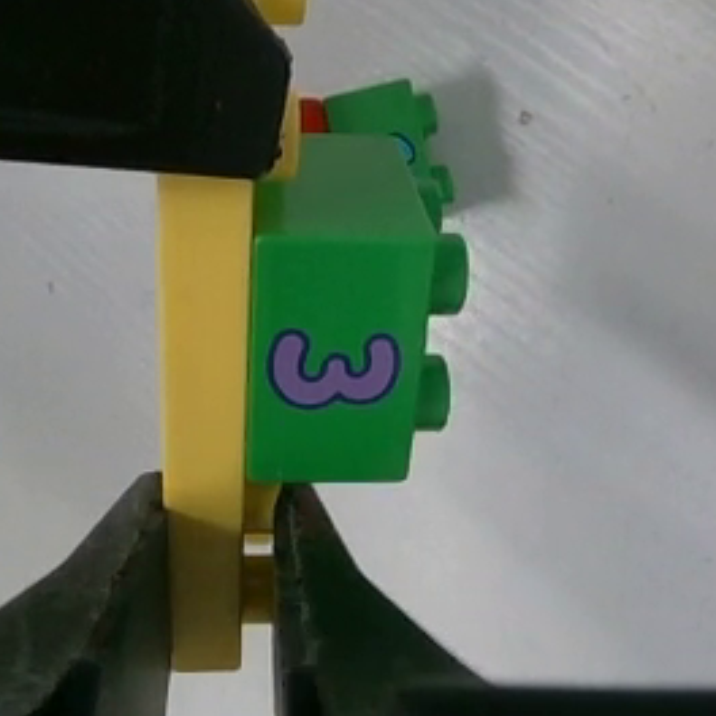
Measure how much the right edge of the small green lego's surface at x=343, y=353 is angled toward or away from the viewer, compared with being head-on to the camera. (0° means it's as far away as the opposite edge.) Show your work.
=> Normal (right, down, forward): x=0.06, y=0.43, z=-0.90
Result: 3 deg away
